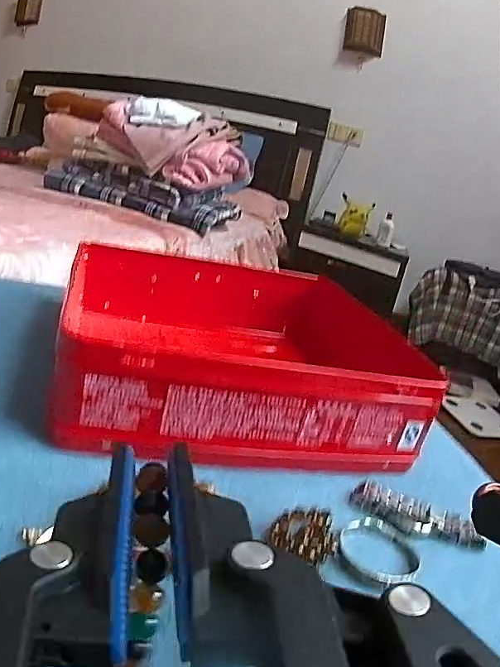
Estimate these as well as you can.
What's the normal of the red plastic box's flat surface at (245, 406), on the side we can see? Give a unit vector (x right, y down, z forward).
(0.26, 0.37, -0.89)

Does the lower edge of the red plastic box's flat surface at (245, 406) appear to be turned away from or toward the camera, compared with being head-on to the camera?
away from the camera

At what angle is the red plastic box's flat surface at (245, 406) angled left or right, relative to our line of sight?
16° right

